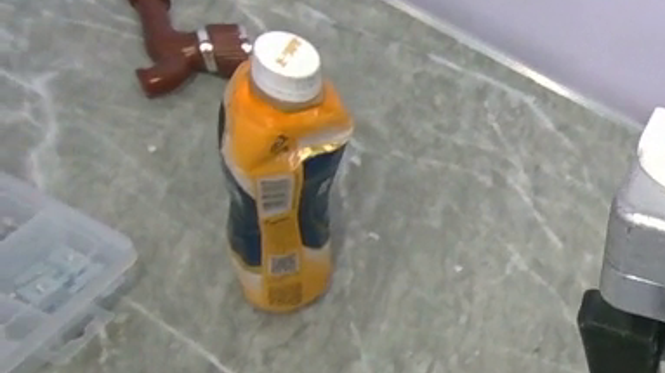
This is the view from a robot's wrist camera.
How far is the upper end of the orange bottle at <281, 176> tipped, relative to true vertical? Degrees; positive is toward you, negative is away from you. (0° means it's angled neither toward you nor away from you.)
-6
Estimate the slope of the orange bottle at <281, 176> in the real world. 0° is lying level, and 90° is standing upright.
84°
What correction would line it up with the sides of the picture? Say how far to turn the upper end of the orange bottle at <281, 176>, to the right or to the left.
turn it left by 1°
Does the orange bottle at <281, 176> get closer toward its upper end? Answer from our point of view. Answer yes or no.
yes
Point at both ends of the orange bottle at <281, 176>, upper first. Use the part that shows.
<284, 32> and <278, 310>
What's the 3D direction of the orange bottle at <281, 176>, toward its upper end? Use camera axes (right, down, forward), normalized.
(0.10, -0.70, -0.70)
